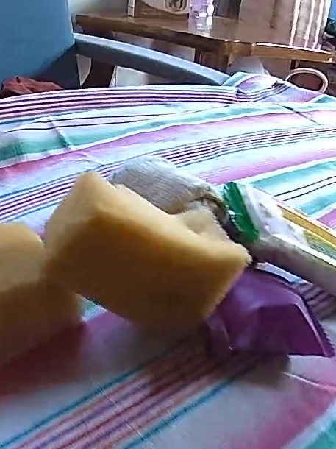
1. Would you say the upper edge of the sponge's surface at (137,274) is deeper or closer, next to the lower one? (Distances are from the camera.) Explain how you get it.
Normal (right, down, forward): [0.03, 0.51, -0.86]
Result: closer
